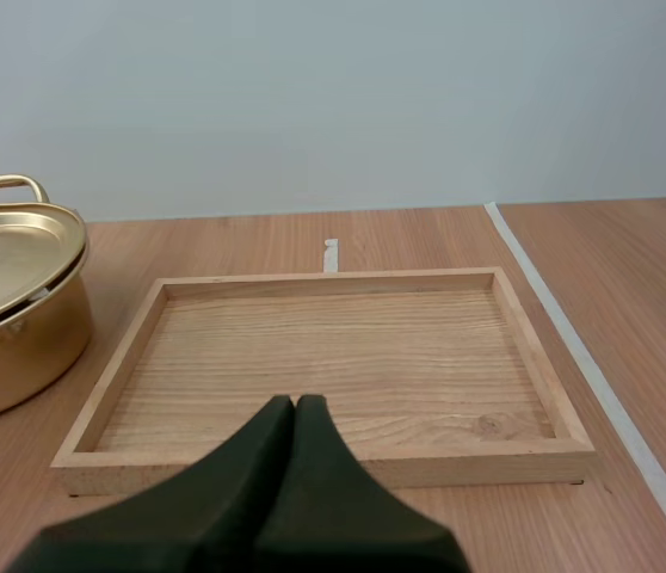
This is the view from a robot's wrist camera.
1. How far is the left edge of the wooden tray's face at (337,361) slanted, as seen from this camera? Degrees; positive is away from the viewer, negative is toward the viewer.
4
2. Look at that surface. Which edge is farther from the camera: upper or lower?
upper
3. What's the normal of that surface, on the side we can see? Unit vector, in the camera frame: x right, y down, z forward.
(-0.06, -0.80, -0.59)
